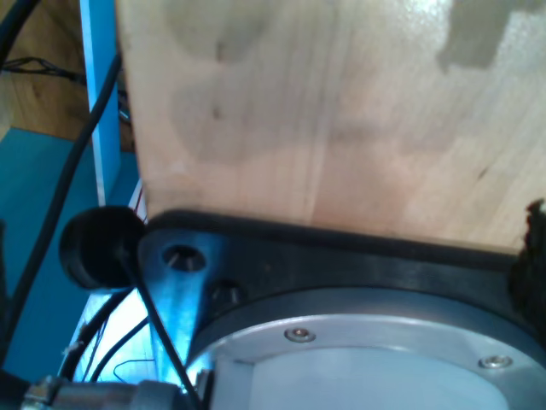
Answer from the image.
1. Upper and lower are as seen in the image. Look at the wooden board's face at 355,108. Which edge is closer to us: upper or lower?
The upper edge.
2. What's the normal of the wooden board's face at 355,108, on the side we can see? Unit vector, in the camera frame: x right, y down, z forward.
x=-0.09, y=0.72, z=-0.68
